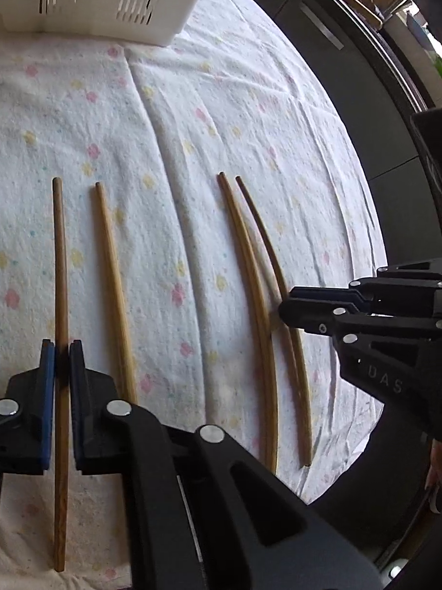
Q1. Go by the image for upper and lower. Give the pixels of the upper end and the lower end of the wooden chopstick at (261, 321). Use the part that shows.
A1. (219, 173) and (269, 474)

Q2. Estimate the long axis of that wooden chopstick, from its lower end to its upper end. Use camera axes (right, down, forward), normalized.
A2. x=-0.24, y=-0.97, z=-0.08

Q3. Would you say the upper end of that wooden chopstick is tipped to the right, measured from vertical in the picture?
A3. no

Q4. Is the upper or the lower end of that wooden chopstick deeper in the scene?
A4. lower

